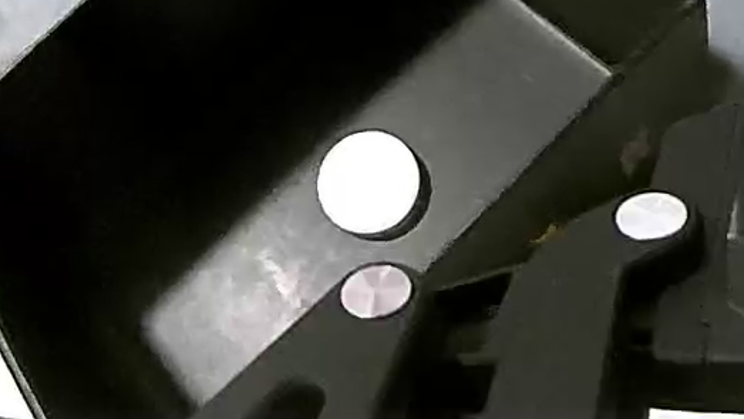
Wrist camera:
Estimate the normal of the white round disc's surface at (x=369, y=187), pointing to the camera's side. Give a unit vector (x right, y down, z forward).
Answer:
x=-0.40, y=-0.34, z=-0.85
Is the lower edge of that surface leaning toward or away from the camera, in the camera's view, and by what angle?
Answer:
Toward the camera by 24°
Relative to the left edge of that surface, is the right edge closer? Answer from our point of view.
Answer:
Yes
